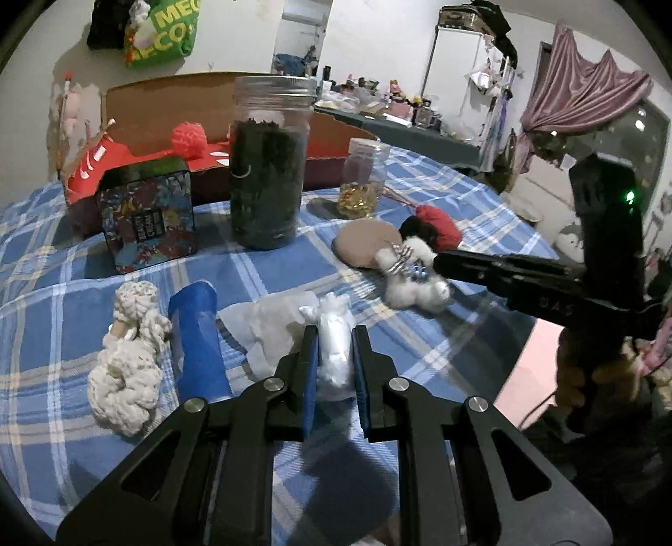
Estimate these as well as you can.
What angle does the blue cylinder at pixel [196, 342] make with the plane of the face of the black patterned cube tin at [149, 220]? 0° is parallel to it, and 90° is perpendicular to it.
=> 74°
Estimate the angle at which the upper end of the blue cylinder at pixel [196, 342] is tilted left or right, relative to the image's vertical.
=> 4° left
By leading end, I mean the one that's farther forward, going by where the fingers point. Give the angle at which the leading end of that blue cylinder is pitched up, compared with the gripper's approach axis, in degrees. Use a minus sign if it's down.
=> 30
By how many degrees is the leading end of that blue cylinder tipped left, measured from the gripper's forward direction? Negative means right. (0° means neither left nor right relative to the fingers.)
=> 24
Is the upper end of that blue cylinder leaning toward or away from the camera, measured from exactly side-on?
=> Away from the camera
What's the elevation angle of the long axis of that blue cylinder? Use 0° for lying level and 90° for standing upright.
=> 3°
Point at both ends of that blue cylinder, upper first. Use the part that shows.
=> [194, 280] and [203, 403]
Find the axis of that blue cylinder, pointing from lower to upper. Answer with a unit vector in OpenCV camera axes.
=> [-0.36, -0.68, 0.63]
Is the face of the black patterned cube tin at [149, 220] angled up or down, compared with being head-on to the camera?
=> Down
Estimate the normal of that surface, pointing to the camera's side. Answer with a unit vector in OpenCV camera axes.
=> [0.60, 0.60, -0.53]
